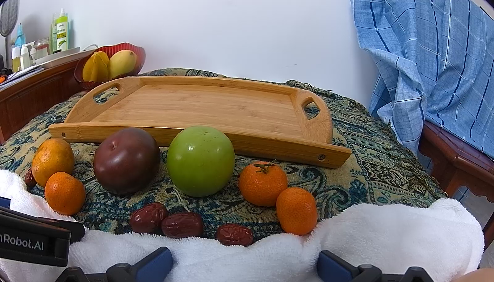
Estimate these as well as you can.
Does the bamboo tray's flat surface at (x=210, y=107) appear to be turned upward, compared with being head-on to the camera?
Yes.
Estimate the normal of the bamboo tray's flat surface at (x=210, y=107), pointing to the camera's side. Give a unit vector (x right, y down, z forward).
(0.11, -0.89, -0.45)
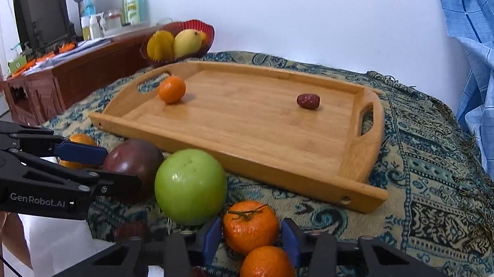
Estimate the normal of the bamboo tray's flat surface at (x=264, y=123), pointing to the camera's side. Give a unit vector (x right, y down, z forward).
(-0.03, -0.83, -0.55)
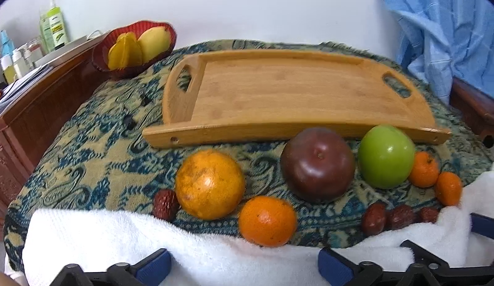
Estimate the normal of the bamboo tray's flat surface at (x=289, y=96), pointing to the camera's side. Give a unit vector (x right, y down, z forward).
(-0.03, -0.78, -0.63)
